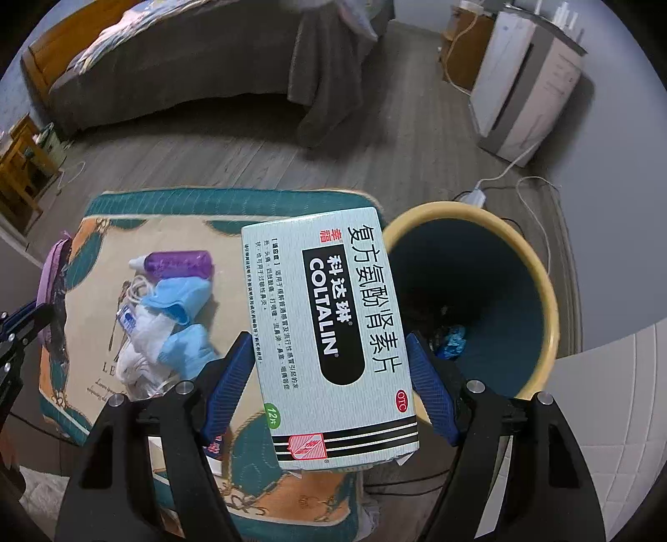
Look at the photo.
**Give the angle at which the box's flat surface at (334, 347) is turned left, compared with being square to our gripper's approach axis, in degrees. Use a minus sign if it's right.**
1

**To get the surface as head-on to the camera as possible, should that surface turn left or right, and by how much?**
0°

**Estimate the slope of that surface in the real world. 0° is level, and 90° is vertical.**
11°

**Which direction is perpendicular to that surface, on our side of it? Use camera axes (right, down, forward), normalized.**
[-0.01, -0.24, -0.97]

